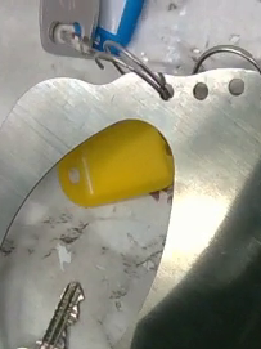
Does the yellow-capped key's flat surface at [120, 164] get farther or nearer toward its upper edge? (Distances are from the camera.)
Nearer
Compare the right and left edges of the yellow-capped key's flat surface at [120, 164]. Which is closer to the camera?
Right
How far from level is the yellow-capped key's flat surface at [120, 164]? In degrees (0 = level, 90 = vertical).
13 degrees
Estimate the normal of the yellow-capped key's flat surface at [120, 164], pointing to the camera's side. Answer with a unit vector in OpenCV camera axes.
[-0.47, 0.25, -0.85]
